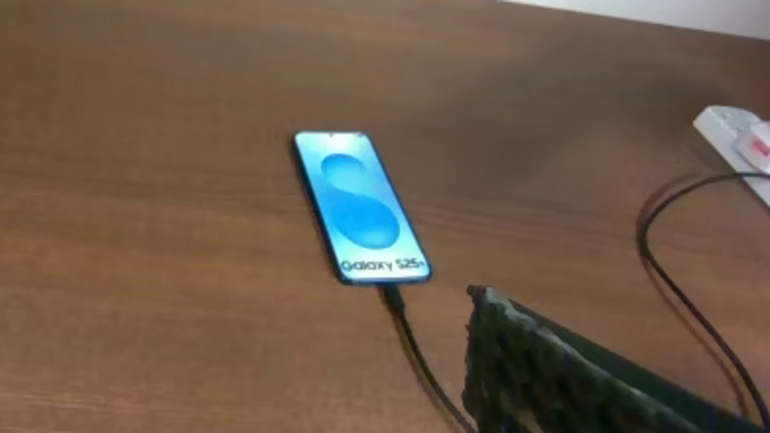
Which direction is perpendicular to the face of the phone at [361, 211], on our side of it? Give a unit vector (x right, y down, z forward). (0.34, -0.63, -0.70)
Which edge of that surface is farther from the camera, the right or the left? The right edge
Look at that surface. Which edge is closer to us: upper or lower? The lower edge
